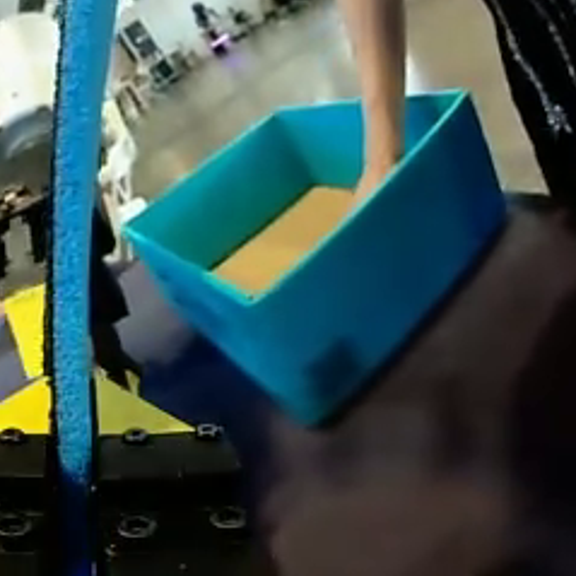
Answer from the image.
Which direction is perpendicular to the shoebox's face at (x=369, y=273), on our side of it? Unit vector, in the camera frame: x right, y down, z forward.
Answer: (0.55, 0.26, -0.79)
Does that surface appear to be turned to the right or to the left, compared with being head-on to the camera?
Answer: to the right
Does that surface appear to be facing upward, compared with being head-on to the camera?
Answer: no
